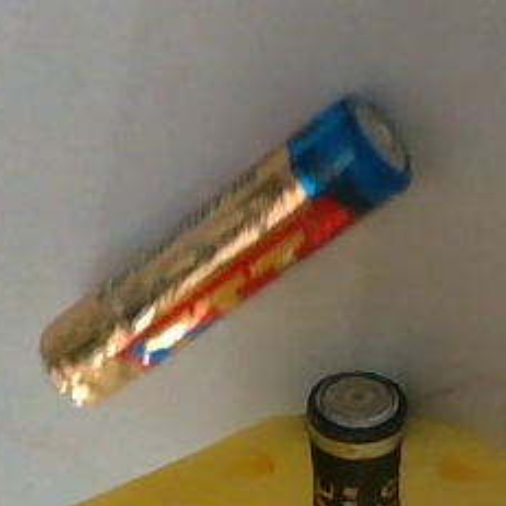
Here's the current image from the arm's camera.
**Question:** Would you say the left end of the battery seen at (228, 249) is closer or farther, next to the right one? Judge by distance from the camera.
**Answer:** Farther

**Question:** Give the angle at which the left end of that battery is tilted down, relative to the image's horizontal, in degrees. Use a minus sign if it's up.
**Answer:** 37

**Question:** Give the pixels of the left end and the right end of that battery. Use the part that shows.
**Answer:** (52, 380) and (393, 127)

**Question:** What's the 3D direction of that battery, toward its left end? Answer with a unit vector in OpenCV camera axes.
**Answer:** x=-0.70, y=0.51, z=0.49

